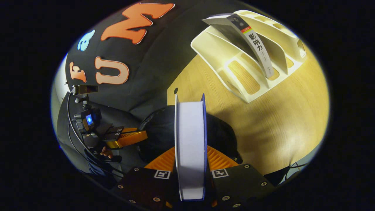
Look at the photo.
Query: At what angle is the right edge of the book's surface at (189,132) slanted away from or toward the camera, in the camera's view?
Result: toward the camera by 1°
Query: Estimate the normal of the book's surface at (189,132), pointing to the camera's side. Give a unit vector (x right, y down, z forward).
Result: (-0.04, -0.34, -0.94)
